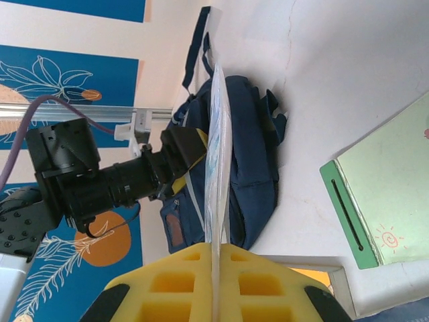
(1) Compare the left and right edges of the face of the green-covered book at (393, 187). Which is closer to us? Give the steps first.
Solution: Normal (right, down, forward): (-0.91, 0.00, -0.42)
Result: the right edge
